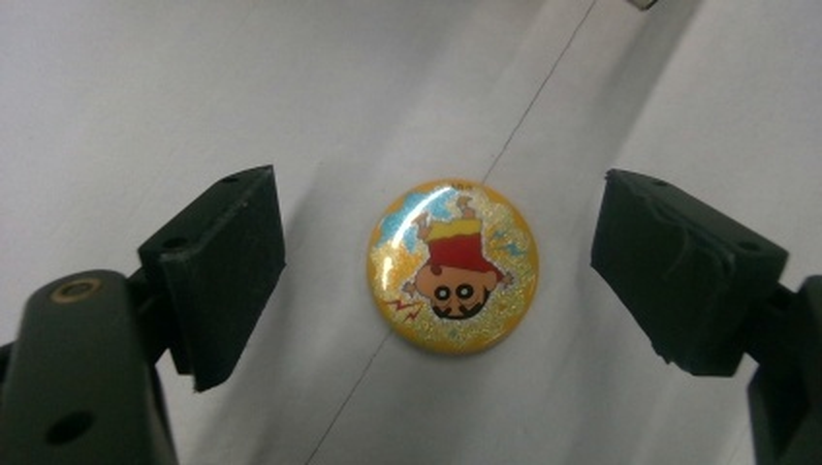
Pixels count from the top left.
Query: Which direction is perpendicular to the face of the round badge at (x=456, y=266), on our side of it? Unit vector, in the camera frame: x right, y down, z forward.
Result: (0.03, -0.11, -0.99)
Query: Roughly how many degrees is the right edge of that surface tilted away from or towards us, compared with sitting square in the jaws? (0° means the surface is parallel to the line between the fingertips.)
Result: Away from us by 2°.
